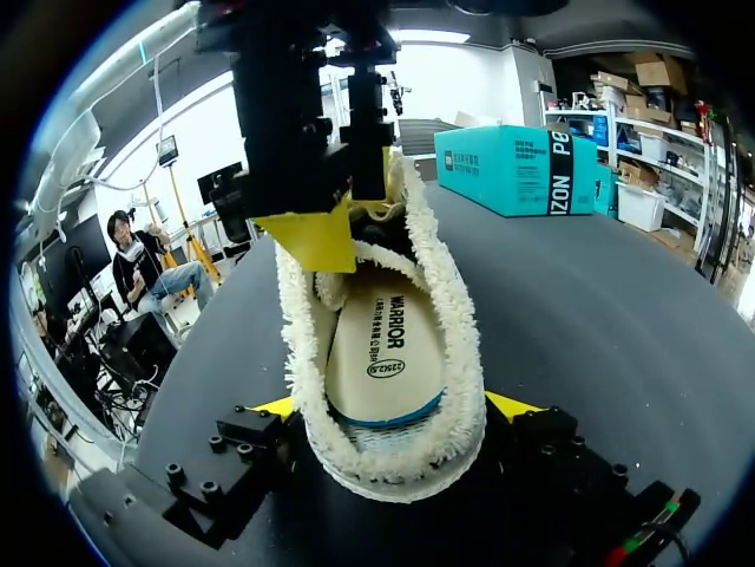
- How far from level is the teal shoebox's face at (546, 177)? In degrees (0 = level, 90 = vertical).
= 90°
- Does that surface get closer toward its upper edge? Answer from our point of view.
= yes
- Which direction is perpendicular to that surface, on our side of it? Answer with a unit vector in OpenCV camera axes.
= [0.07, 0.50, -0.86]
